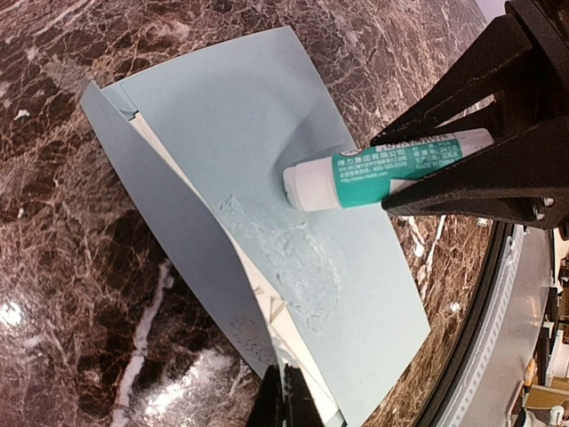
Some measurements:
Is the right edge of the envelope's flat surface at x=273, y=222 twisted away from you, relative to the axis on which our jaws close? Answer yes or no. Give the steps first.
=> Normal (right, down, forward): (0.55, -0.05, -0.83)
Line between the fingertips: (1.00, -0.02, 0.01)
Result: yes
